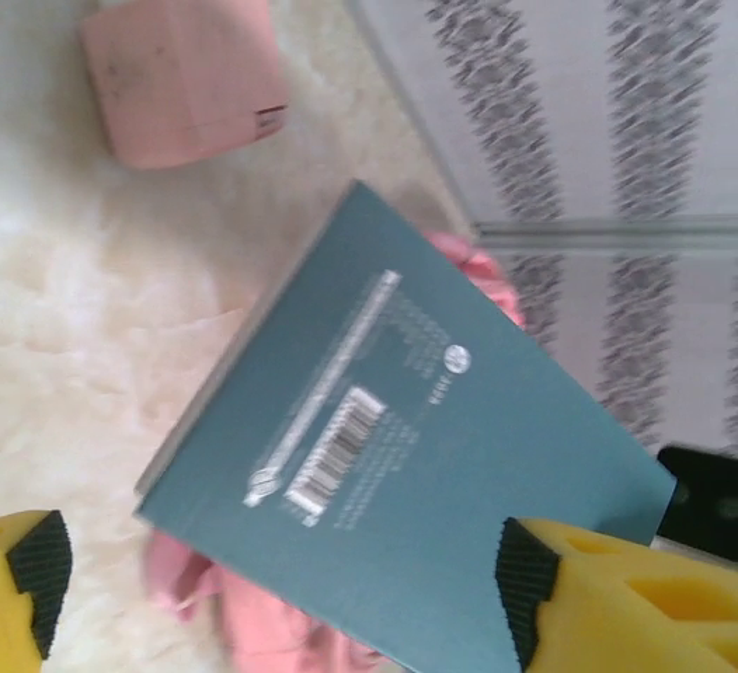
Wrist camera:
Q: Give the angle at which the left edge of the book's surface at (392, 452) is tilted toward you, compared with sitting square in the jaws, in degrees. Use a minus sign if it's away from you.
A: 22
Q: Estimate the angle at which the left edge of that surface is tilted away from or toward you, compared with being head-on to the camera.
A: 33° toward me
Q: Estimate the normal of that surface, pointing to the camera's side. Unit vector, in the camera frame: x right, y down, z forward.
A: [0.51, 0.01, -0.86]
